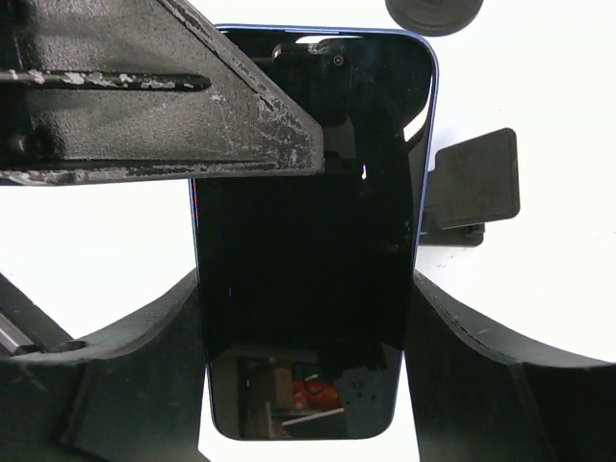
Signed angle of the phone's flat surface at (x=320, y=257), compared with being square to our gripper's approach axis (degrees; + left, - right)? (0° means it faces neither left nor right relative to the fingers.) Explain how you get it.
Normal (right, down, forward): [0.04, 0.32, -0.95]
Fingers: [0.01, -0.77, 0.64]
Result: -4

